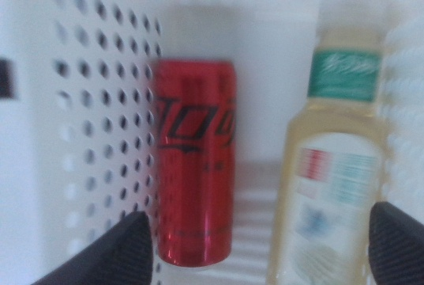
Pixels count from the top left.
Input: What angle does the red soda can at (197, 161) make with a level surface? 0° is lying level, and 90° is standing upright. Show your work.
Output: Ends: lower (194, 266); upper (200, 59)
Axis, upper to lower (right, down, forward): [-0.03, 0.98, 0.17]
Up: [-0.22, 0.11, -0.97]
Result: 3°
